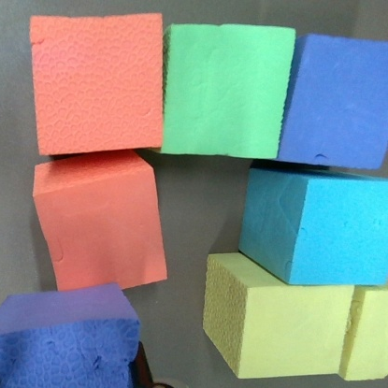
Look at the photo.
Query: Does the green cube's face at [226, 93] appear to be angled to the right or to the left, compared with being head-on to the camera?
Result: To the right.
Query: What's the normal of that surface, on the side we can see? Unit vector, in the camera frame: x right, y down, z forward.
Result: (0.33, 0.19, -0.92)
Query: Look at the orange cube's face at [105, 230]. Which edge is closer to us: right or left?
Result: The left edge.
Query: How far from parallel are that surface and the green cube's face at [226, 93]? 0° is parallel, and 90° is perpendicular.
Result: 2°.
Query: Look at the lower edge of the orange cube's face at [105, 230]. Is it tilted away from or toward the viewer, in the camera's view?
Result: Away from the viewer.
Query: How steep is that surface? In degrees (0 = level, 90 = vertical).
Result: 1°.
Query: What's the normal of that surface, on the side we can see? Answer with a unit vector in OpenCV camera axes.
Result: (0.37, 0.19, -0.91)
